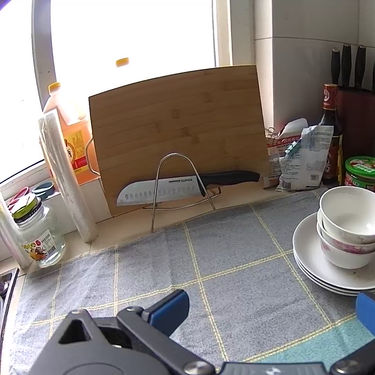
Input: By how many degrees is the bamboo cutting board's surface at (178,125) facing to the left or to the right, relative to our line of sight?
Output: right by 2°
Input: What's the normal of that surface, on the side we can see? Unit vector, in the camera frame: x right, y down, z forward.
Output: [0.07, 0.15, -0.99]
